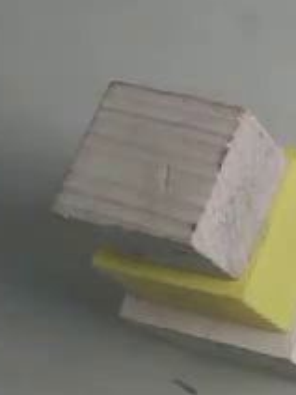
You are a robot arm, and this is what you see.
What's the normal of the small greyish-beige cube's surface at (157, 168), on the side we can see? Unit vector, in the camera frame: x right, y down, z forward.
(-0.40, -0.32, -0.86)

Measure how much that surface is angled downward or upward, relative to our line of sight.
up by 22 deg

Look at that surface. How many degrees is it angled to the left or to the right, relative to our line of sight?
left by 25 deg

